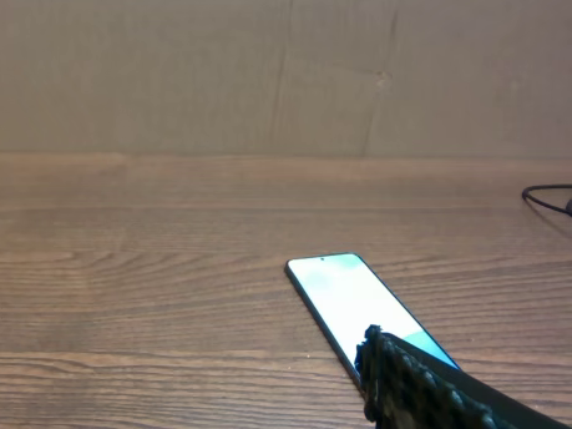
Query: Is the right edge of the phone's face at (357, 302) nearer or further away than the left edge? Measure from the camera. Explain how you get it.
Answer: Normal (right, down, forward): [0.12, -0.84, -0.53]
Result: Further away
